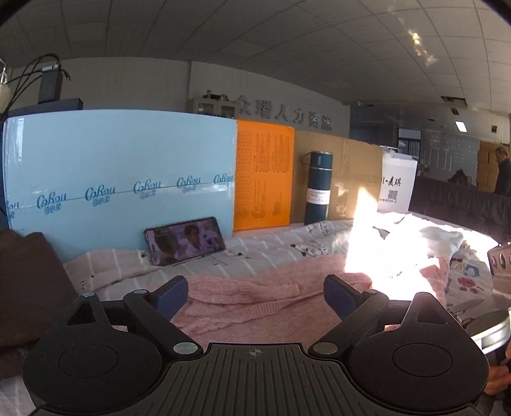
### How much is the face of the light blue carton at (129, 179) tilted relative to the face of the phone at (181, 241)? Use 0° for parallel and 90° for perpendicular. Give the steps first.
Normal (right, down, forward): x=0.72, y=0.16, z=-0.68
Other normal: x=0.64, y=-0.36, z=-0.68
Result: 31°

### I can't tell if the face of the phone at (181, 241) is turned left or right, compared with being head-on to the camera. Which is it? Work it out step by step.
Normal (right, down, forward): x=0.64, y=-0.36, z=-0.68
Result: right

